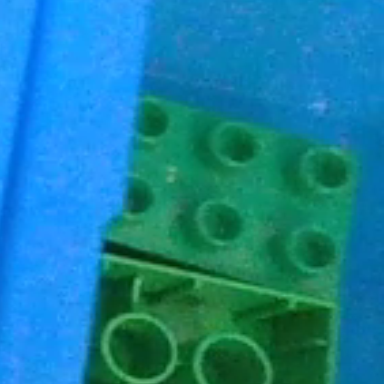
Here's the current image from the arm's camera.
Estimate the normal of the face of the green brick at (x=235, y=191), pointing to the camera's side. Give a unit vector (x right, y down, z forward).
[0.47, -0.22, -0.86]

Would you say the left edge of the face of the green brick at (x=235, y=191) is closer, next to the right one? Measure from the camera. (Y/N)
Y

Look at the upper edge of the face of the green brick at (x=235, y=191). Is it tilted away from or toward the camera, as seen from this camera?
away

